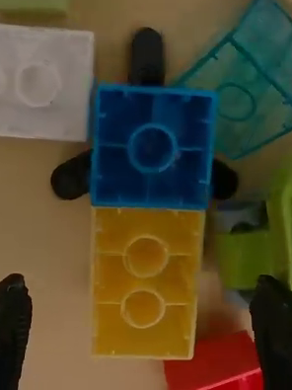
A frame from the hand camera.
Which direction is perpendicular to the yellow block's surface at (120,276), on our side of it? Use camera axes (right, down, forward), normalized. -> (0.03, 0.30, -0.95)
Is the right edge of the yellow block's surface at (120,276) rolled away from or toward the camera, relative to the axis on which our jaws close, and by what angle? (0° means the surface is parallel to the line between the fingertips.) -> Away by 1°
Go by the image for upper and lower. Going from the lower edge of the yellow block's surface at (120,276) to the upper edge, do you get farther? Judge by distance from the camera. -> No
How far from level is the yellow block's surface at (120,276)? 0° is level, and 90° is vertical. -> 4°
